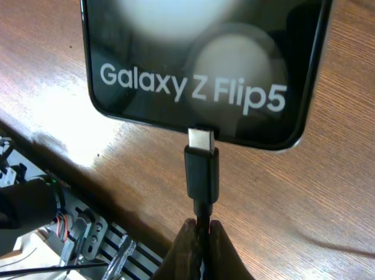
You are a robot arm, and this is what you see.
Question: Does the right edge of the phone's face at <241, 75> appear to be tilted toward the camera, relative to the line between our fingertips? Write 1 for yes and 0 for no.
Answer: 1

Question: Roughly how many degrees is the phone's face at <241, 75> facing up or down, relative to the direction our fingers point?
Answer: up by 3°

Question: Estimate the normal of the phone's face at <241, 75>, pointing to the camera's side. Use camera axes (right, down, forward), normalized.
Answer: x=-0.33, y=0.36, z=-0.87

